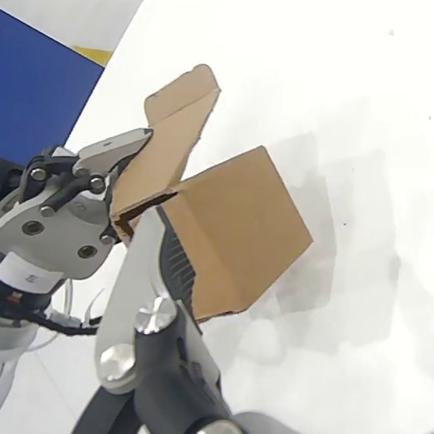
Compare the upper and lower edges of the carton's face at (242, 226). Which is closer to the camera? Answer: lower
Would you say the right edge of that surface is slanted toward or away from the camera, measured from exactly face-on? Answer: away
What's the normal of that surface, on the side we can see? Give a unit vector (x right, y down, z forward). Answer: (0.57, -0.17, -0.80)
